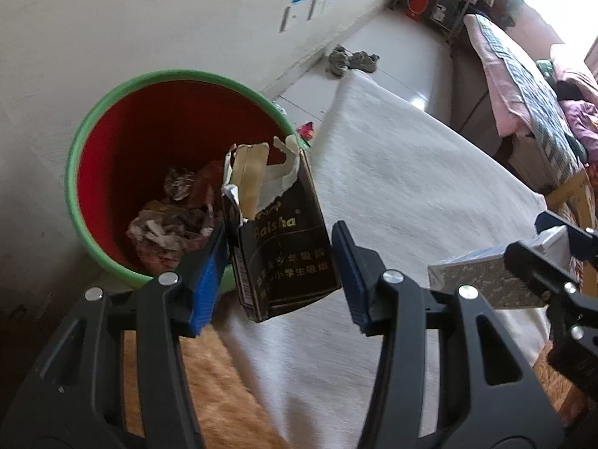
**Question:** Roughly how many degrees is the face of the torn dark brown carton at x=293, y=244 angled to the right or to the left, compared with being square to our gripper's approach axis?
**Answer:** 1° to the right

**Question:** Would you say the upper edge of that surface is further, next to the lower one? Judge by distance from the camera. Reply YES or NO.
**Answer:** NO

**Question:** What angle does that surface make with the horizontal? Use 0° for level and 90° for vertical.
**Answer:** 34°

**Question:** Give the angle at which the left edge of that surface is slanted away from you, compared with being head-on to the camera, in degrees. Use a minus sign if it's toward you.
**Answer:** -4

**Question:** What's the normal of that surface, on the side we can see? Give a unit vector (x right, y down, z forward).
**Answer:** (0.09, 0.23, -0.97)

